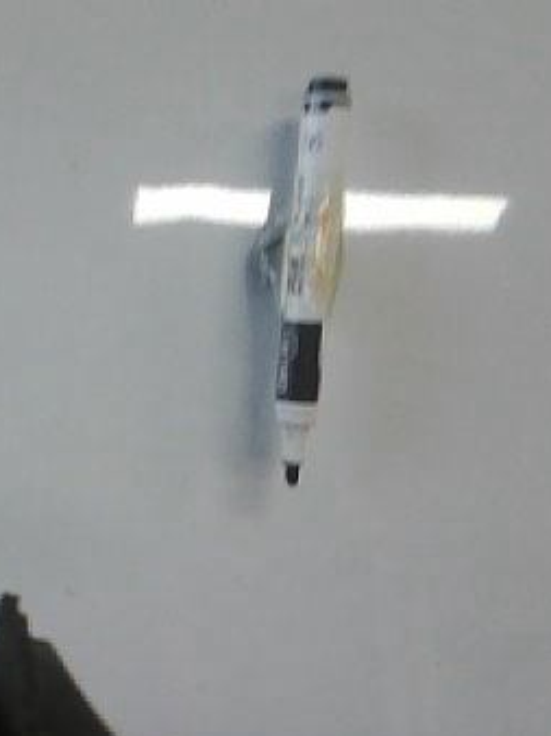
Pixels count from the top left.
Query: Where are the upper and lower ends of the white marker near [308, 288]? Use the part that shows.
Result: [332, 77] and [286, 484]
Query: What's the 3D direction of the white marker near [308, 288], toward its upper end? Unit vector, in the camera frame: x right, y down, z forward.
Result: [0.09, -1.00, 0.03]
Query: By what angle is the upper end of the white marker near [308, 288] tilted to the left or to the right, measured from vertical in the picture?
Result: to the right by 6°
